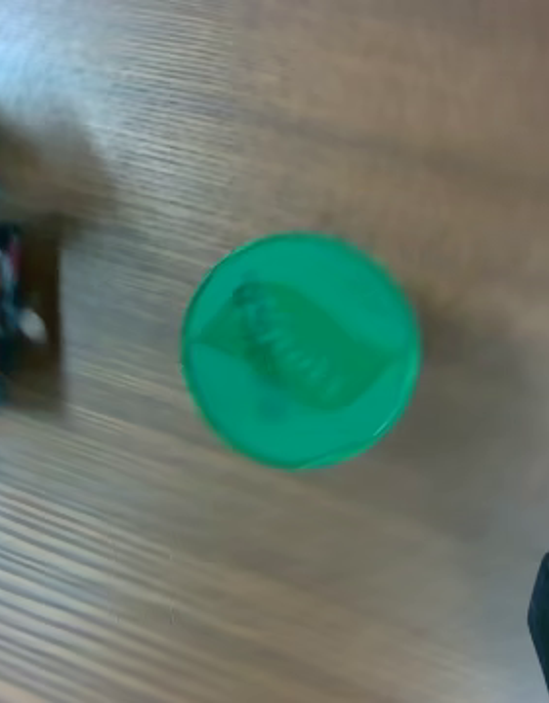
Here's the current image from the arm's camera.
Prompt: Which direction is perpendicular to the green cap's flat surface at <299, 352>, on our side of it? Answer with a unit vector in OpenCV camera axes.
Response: [-0.12, 0.08, -0.99]

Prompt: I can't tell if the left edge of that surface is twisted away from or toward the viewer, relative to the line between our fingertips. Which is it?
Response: Away from the viewer.

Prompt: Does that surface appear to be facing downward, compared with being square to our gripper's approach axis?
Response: No.

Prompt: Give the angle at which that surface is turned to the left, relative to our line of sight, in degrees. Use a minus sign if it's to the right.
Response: 5

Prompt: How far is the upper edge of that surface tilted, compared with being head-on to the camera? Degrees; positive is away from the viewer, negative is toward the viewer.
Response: -4

